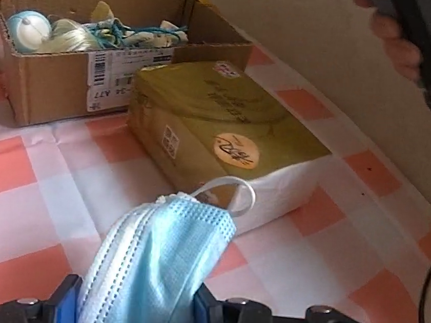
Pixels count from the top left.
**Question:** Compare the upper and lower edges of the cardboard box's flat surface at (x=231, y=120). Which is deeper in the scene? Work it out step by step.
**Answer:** Normal (right, down, forward): [0.27, -0.71, -0.65]
Result: The upper edge.

